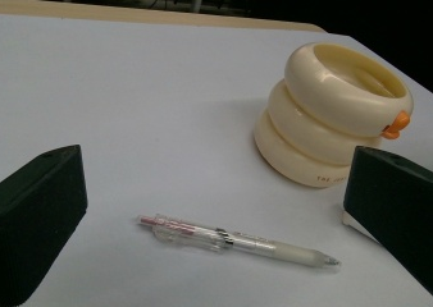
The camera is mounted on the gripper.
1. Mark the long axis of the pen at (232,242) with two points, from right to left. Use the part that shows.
(340,261) and (137,223)
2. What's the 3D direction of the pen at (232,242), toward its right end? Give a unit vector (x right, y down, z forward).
(0.96, 0.22, 0.19)
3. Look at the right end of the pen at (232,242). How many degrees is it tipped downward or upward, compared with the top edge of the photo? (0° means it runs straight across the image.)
down by 11 degrees
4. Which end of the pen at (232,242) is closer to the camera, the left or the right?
left
